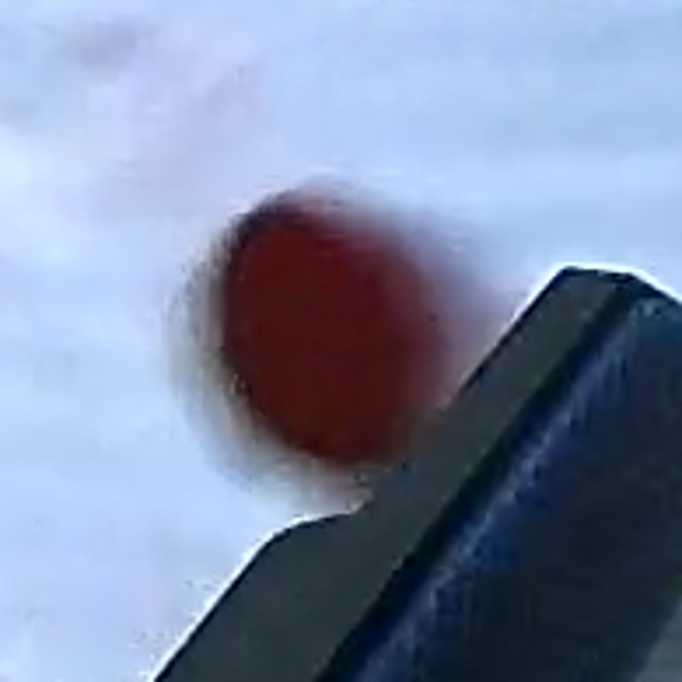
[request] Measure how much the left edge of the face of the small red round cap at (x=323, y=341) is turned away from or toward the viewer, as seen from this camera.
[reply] Away by 30 degrees.
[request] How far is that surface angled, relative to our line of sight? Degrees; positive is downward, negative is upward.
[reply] 0
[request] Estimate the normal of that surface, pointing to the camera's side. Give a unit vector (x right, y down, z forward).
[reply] x=-0.49, y=0.00, z=-0.87
